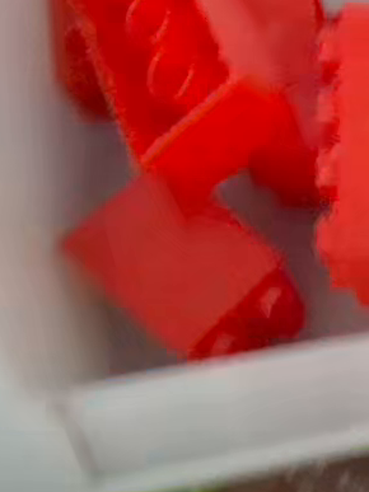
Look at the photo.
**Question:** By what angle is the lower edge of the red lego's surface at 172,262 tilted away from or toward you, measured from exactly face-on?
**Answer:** 19° toward me

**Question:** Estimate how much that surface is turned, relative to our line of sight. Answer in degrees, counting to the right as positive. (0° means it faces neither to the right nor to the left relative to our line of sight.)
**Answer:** -18

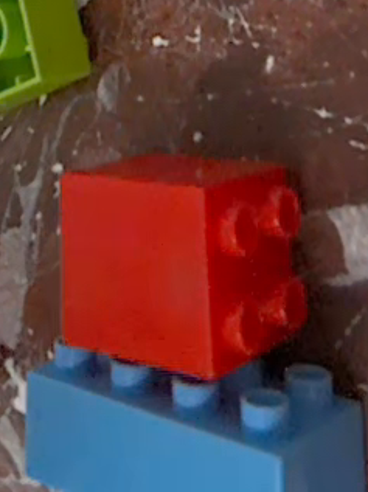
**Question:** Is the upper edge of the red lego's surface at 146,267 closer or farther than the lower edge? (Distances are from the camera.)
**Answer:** closer

